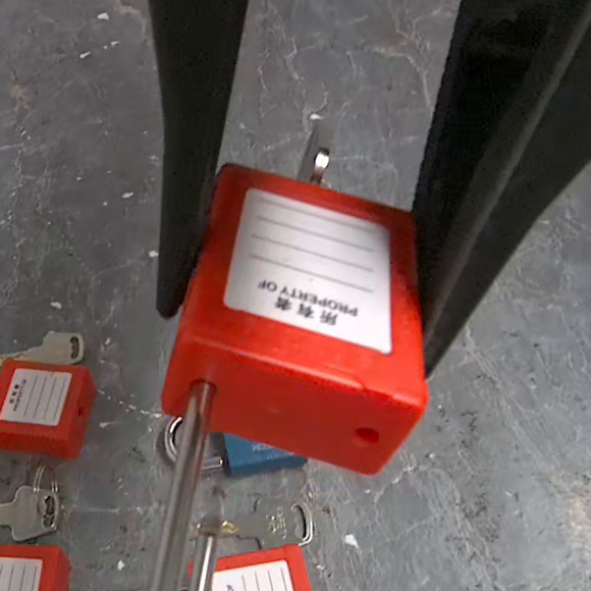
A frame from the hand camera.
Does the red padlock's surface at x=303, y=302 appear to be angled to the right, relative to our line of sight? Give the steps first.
Normal (right, down, forward): (0.28, -0.59, -0.76)
Result: yes

